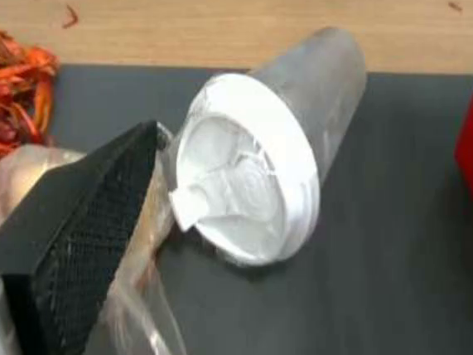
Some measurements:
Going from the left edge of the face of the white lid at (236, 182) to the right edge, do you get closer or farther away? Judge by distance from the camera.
Closer

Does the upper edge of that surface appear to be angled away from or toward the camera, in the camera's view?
Toward the camera

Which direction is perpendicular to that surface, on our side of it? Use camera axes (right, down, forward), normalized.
[-0.49, 0.45, -0.75]

